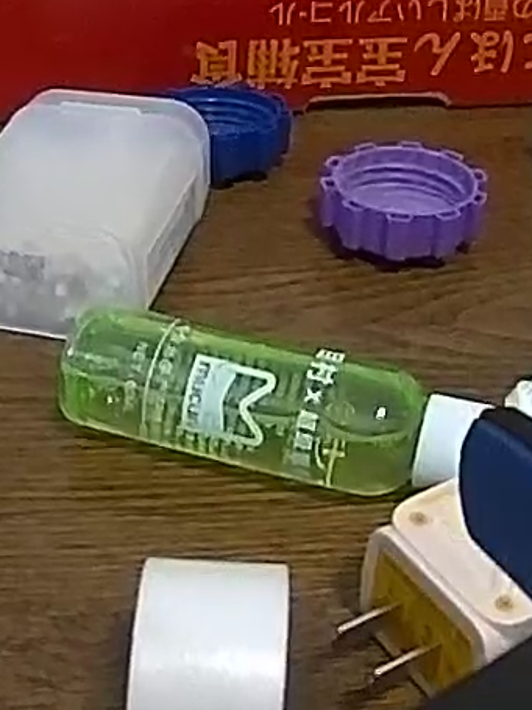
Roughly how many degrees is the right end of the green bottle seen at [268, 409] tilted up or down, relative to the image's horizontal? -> 13 degrees down
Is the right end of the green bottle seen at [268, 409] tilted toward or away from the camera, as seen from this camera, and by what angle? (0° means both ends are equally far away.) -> 11 degrees toward
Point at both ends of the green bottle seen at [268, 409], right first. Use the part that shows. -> [473, 455] and [63, 357]
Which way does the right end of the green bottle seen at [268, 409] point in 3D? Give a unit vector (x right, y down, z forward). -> (0.95, 0.22, -0.20)
